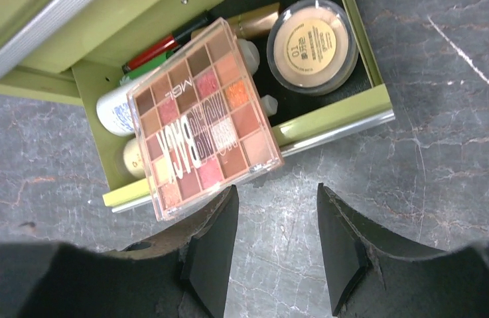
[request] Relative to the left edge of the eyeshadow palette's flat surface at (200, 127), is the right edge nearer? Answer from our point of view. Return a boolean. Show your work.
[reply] Normal (right, down, forward): [-0.53, -0.09, -0.84]
Result: True
